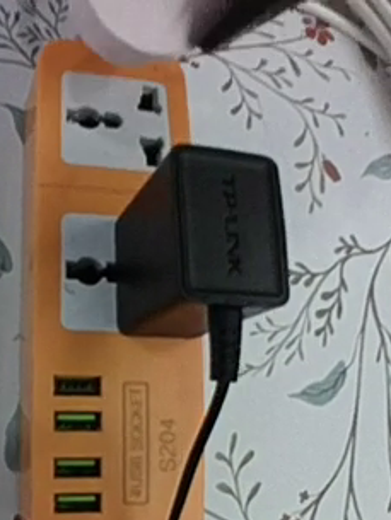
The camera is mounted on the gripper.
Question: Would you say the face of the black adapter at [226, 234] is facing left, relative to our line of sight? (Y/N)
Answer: N

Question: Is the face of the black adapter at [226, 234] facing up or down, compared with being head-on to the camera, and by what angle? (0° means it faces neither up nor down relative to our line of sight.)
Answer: Up by 20°.

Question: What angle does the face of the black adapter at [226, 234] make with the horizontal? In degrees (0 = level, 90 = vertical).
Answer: 3°.

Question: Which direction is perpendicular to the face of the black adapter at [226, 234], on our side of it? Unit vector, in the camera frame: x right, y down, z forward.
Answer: [0.32, -0.28, -0.91]

